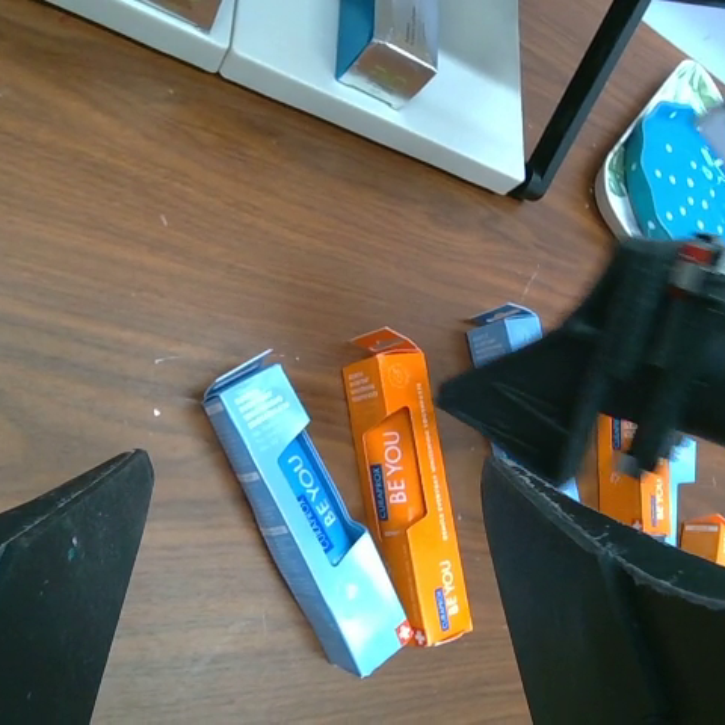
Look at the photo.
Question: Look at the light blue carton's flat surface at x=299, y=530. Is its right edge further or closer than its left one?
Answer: further

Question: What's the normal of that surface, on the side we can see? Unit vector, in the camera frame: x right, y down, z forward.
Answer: (0.52, -0.19, -0.84)

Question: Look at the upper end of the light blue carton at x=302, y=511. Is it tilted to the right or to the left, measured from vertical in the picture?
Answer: left

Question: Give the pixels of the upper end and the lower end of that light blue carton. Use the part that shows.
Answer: x=232, y=368 and x=380, y=667

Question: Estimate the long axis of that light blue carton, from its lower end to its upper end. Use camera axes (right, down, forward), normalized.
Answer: (-0.43, -0.90, -0.06)

